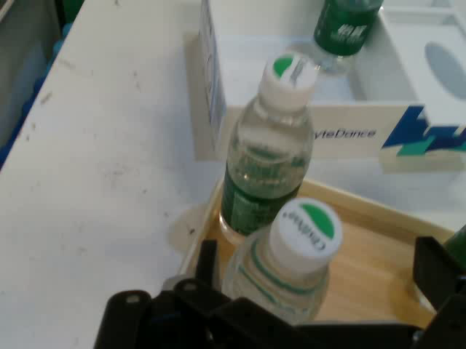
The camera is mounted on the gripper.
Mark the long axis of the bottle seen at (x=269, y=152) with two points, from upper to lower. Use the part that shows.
(x=303, y=55) and (x=237, y=245)
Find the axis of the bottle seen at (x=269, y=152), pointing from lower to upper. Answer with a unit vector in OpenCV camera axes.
(0.19, -0.68, -0.71)
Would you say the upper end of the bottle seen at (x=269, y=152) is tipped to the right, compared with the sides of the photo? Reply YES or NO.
YES
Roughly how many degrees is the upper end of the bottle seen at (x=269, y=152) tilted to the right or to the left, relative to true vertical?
Right by 2 degrees.
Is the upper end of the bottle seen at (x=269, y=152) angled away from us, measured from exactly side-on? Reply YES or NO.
NO
